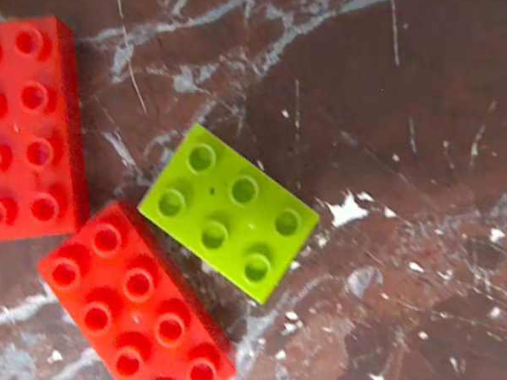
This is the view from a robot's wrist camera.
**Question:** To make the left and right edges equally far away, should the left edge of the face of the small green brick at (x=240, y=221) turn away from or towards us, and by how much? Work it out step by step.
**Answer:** Normal (right, down, forward): x=0.02, y=0.05, z=-1.00
Result: 0 degrees

